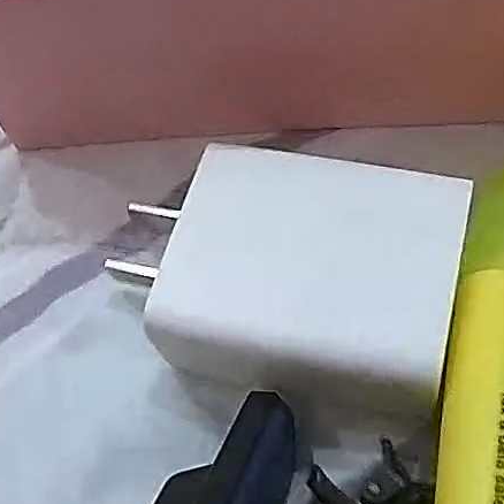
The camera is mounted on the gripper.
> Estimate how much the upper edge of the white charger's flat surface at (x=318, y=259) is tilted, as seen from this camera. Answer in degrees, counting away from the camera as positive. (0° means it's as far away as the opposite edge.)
28
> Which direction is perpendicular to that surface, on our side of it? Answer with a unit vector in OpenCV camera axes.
(-0.19, -0.48, -0.86)
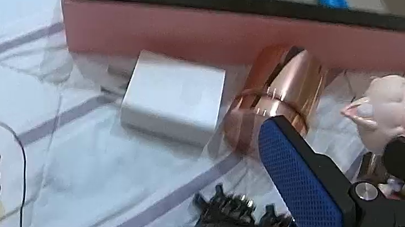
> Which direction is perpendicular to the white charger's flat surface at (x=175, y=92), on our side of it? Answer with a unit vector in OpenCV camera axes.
(0.23, -0.41, -0.88)
